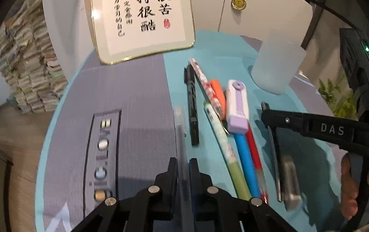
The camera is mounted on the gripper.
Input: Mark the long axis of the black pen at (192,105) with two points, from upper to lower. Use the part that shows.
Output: (188,64) and (195,145)
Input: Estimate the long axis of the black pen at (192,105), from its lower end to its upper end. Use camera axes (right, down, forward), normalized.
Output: (-0.03, -0.81, 0.59)
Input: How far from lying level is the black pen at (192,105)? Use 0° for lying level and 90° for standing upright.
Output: 2 degrees
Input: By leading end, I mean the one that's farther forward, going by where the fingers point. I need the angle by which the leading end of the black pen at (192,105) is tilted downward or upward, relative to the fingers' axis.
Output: 43 degrees up
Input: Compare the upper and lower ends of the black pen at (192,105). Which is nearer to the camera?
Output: Lower
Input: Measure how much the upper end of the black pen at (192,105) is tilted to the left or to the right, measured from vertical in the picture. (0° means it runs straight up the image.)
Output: 5 degrees left
